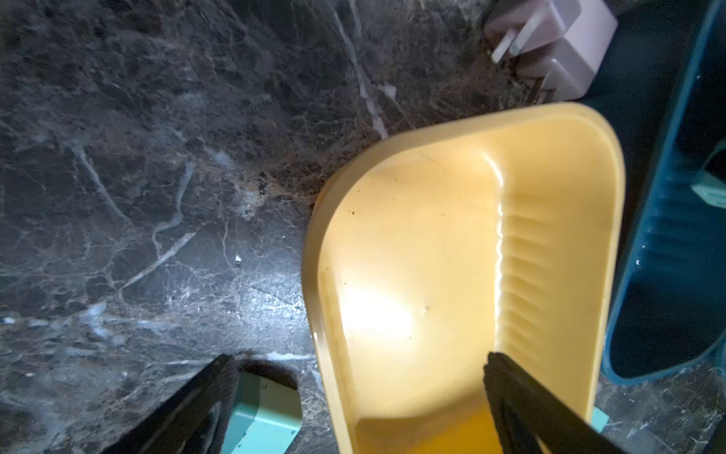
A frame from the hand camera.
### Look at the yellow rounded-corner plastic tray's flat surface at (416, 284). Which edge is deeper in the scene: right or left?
the right edge

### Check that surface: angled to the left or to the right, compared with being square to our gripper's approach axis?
right

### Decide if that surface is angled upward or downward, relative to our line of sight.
down

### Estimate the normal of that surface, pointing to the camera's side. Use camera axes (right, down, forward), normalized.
x=0.29, y=0.26, z=-0.92

